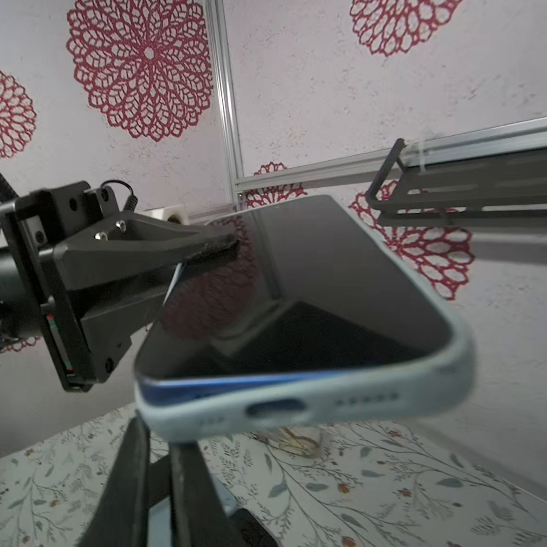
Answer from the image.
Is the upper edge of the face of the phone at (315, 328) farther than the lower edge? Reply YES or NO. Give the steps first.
Normal (right, down, forward): x=-0.20, y=-0.89, z=-0.41
Result: YES
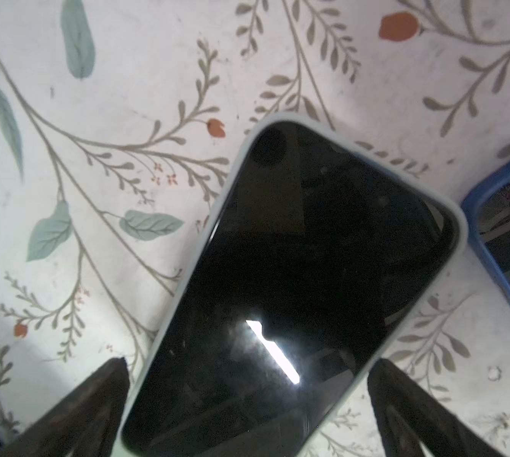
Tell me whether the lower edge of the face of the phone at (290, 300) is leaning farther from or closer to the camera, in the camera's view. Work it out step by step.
Normal (right, down, forward): x=-0.04, y=0.25, z=-0.97
Result: Farther from the camera.
